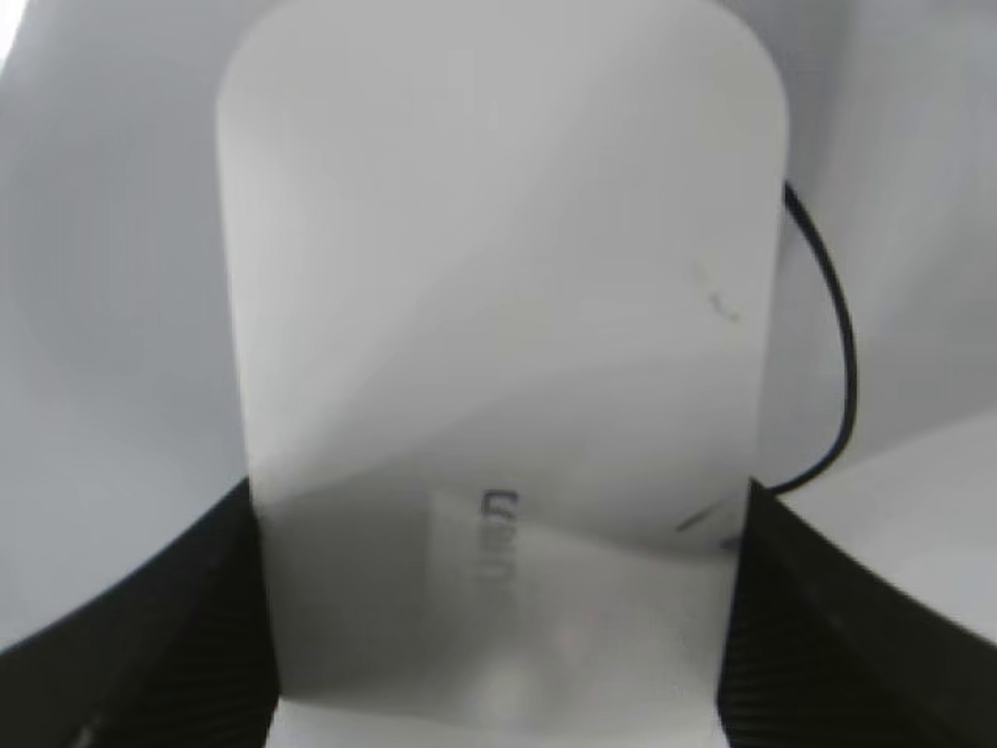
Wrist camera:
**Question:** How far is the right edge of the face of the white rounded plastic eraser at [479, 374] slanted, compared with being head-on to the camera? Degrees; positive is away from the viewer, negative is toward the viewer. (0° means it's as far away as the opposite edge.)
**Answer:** -4

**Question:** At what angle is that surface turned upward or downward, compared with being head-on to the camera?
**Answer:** 16° down

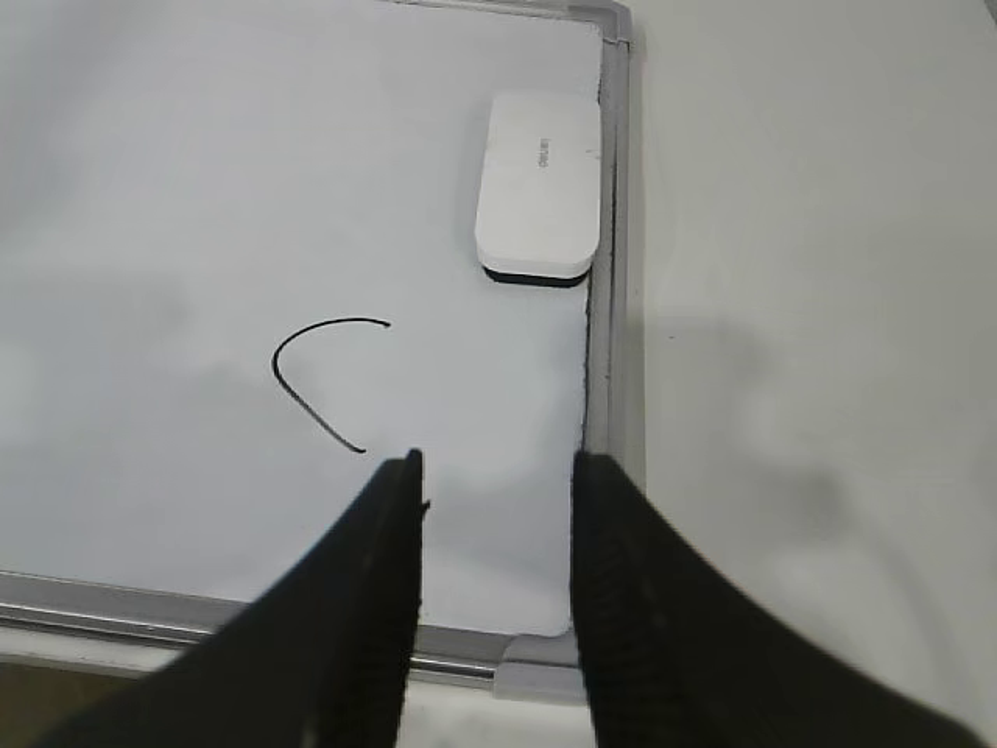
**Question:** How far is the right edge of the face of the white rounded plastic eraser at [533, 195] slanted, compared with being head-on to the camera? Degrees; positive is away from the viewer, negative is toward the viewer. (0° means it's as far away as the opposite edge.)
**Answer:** 3

